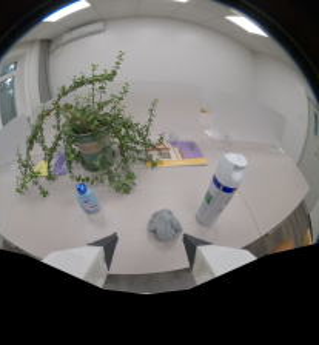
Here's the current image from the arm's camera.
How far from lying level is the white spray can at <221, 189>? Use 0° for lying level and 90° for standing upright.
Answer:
87 deg
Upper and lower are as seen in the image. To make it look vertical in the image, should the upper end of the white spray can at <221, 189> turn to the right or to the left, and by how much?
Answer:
turn it to the left by 27 deg
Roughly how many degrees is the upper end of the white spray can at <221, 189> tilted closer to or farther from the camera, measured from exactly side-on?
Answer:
closer to the camera by 42 deg
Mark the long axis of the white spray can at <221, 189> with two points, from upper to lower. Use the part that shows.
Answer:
<237, 153> and <201, 224>
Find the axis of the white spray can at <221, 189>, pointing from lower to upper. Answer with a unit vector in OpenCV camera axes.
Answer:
x=0.07, y=-0.77, z=-0.63
